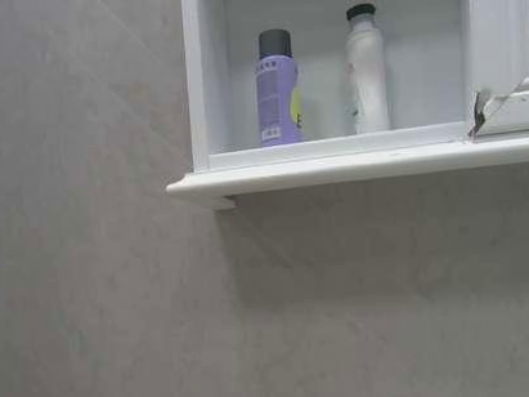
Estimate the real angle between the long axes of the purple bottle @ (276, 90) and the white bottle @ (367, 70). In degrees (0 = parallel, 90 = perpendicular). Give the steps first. Ends: upper (274, 29); lower (278, 145)
Axis, lower to upper (right, down, forward): (-0.04, -0.98, 0.20)
Other ends: upper (360, 4); lower (374, 131)
Other axis, lower to upper: (-0.11, -0.98, 0.19)
Result: 4 degrees
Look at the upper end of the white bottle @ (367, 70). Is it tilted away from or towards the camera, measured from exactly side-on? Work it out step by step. Ends: upper (360, 4); lower (374, 131)
Axis, lower to upper (right, down, forward): (-0.11, -0.98, 0.19)
Result: Away
